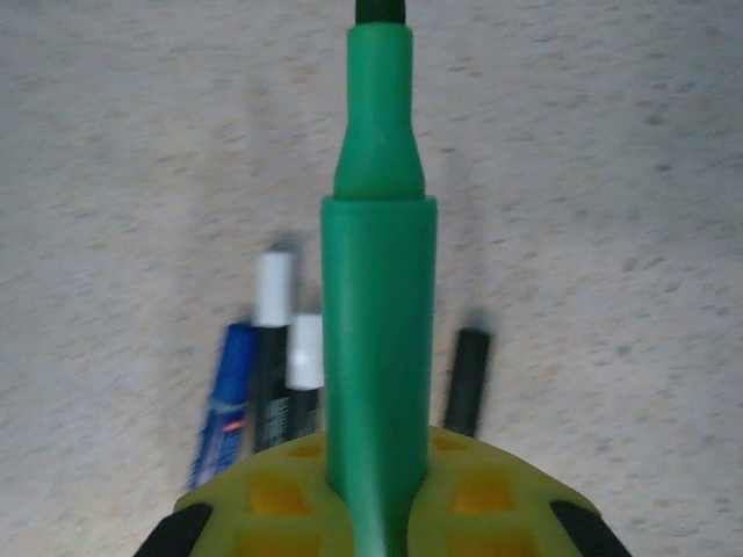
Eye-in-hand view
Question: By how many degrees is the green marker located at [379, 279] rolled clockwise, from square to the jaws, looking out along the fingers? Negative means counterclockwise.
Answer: 1

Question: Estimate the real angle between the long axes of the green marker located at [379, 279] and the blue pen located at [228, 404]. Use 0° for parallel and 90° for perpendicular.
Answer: 15°

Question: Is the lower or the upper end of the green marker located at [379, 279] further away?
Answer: lower

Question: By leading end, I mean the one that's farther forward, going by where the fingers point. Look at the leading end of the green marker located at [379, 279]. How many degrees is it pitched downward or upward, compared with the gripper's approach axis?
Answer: 72° up

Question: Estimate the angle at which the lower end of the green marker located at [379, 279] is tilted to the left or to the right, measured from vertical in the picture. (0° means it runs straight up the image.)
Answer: 0°

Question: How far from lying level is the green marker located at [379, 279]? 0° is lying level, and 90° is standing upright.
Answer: 5°

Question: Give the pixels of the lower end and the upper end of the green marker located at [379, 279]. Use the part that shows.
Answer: [377, 556] and [380, 0]

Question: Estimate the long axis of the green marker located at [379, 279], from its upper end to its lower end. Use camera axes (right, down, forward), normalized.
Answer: (0.00, 0.99, 0.13)

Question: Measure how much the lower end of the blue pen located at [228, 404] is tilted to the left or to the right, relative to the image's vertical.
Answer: 13° left

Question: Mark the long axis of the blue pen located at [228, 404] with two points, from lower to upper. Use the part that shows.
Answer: [207, 491] and [246, 325]

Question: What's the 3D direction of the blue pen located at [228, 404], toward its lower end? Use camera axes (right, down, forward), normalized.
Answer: (-0.25, 0.97, 0.05)

